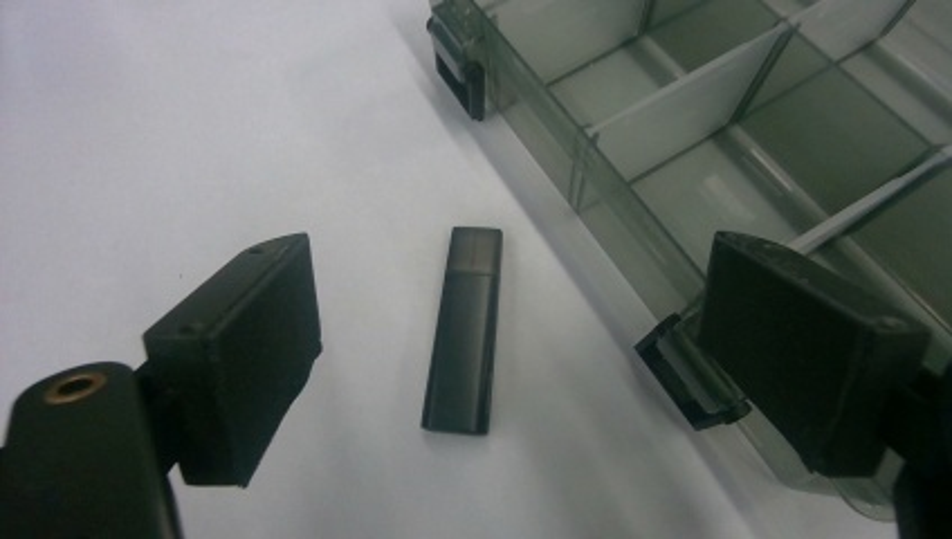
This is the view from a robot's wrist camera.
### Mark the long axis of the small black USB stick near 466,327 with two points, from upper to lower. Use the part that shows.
477,226 and 456,433

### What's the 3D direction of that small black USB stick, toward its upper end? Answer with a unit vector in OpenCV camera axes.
x=0.09, y=-0.93, z=0.36

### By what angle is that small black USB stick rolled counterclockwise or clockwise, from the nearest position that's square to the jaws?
CW by 7°.

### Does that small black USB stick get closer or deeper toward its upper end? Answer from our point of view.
Deeper.

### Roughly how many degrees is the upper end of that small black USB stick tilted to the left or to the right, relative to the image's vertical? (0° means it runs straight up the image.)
Right by 6°.

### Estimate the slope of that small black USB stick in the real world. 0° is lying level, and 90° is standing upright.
1°.

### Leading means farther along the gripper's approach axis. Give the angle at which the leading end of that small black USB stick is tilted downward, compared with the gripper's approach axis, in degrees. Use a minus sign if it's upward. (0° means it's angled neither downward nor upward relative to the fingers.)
-51

